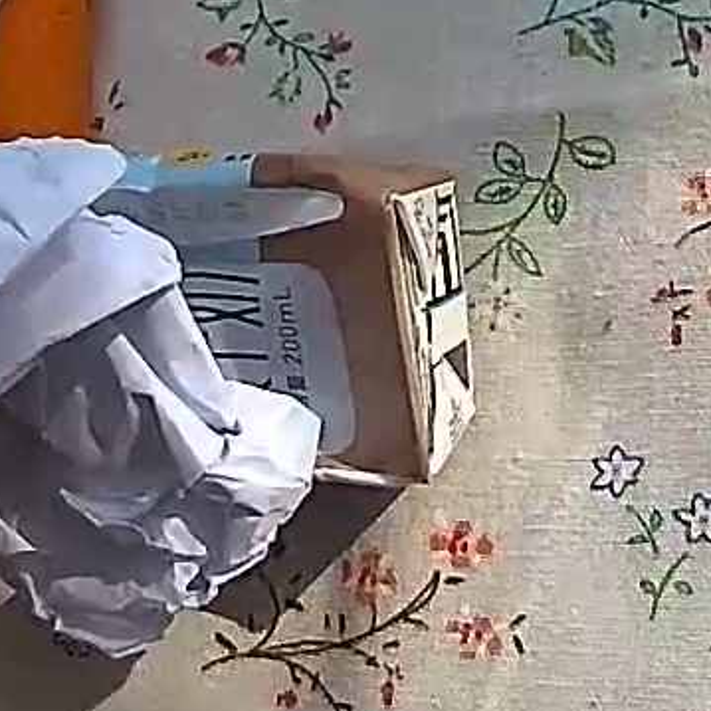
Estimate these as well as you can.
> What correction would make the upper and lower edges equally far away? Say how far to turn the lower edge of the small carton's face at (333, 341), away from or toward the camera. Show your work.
Normal (right, down, forward): x=-0.44, y=0.27, z=-0.86
Result: turn it toward the camera by 17 deg
